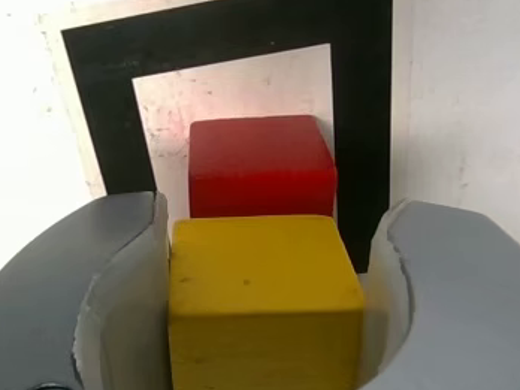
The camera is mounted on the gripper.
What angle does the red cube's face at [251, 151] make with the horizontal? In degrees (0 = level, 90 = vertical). 89 degrees
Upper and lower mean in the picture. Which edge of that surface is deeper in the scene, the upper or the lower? Upper
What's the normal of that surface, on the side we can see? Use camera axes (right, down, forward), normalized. (-0.02, -0.87, -0.50)
